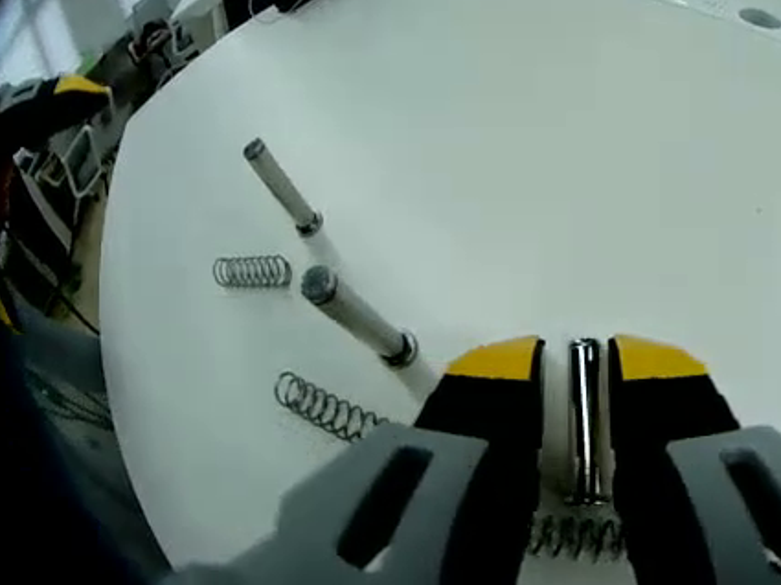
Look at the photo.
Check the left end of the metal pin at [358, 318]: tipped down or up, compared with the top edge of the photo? Up.
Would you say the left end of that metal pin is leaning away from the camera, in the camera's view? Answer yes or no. No.
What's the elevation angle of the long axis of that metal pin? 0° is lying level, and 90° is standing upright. 89 degrees.
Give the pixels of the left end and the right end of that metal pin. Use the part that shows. [306, 271] and [413, 360]
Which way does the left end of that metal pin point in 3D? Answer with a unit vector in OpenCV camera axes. (-0.41, -0.43, -0.80)
